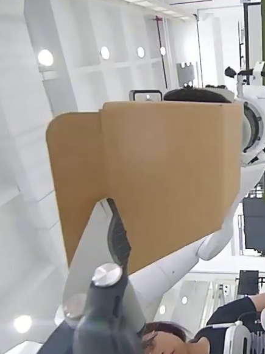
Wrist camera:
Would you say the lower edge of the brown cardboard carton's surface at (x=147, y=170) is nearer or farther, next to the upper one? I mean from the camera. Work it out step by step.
Normal (right, down, forward): x=0.33, y=0.21, z=-0.92
Result: farther

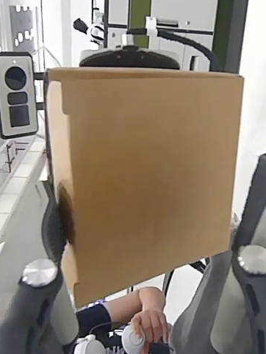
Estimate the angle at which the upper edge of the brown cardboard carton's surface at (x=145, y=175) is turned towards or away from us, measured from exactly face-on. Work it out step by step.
Normal (right, down, forward): x=0.36, y=0.25, z=-0.90
Result: 16 deg towards

